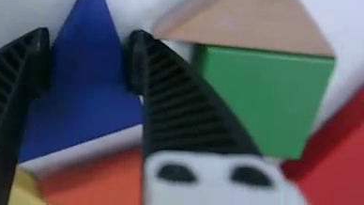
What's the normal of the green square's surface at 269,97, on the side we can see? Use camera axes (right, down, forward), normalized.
x=0.15, y=0.61, z=-0.78
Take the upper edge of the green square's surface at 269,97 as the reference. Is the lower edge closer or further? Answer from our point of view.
further
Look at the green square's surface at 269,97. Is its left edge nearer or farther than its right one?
nearer
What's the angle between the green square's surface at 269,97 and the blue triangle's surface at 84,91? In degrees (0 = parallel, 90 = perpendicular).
3 degrees
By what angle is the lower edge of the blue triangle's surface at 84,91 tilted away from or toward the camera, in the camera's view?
39 degrees away
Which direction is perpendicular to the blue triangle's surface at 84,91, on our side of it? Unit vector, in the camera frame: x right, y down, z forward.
x=0.19, y=0.64, z=-0.75
